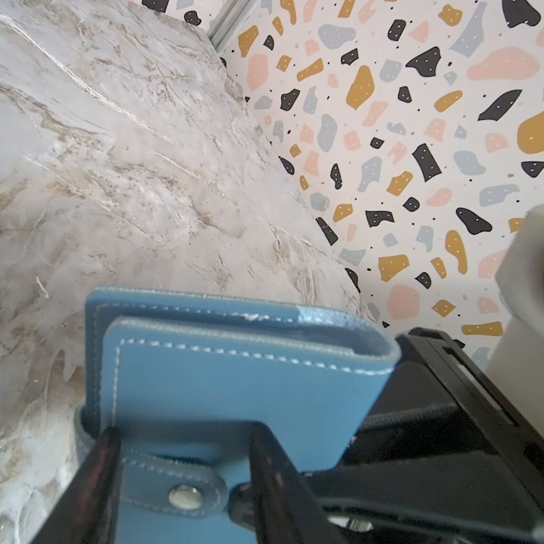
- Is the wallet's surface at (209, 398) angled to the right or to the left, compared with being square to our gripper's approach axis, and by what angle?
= 0 deg
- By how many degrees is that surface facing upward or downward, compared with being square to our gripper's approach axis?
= Downward by 2 deg
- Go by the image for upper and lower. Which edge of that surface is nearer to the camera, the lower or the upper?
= The upper edge
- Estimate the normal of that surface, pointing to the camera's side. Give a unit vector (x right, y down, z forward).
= (0.23, 0.52, -0.82)
